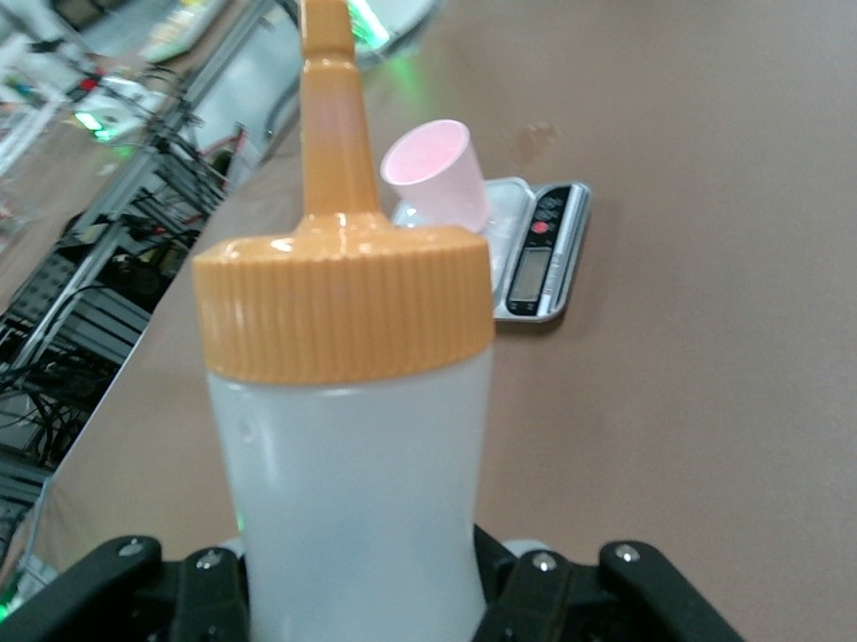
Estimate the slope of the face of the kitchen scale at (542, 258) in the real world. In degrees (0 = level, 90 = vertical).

2°

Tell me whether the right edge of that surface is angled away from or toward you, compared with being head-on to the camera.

Toward me

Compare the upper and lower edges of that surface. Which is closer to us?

The lower edge

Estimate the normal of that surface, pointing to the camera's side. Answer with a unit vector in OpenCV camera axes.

(-0.44, -0.52, -0.73)

